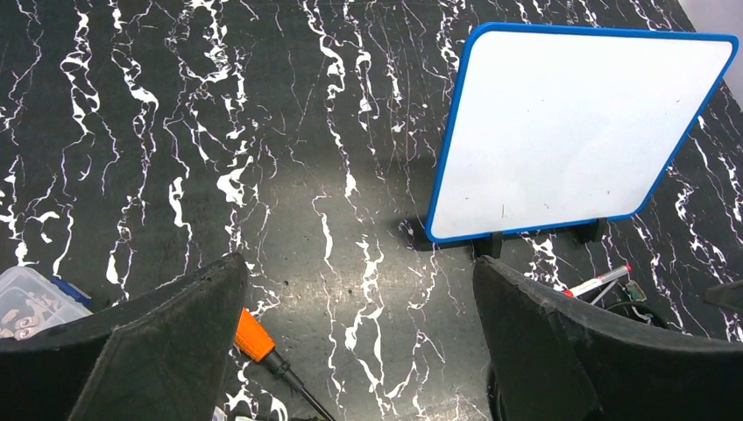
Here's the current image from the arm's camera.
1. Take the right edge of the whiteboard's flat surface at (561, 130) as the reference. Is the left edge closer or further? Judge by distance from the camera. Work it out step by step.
Normal (right, down, forward): (0.29, 0.56, -0.78)
Result: closer
